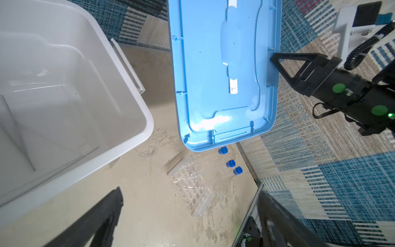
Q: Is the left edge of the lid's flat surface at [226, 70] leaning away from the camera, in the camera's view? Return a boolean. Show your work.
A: Normal (right, down, forward): (0.52, 0.11, -0.84)
Result: false
